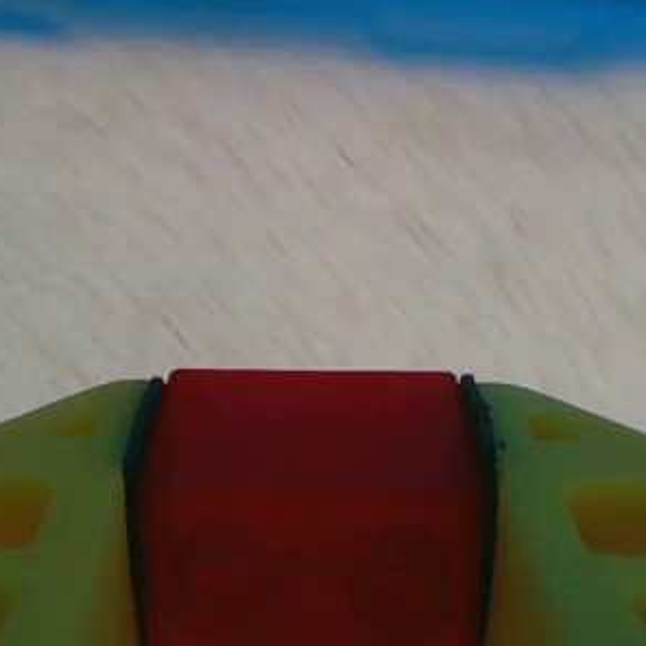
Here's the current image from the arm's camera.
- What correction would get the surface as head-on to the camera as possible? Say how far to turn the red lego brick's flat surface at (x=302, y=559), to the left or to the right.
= turn it to the left by 3 degrees
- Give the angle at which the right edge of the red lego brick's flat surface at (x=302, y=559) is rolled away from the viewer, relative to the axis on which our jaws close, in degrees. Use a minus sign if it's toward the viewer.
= 3
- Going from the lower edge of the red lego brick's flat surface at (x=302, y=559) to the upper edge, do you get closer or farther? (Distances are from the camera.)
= closer
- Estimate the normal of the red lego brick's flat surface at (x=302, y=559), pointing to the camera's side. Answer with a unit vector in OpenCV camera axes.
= (0.06, 0.32, -0.95)
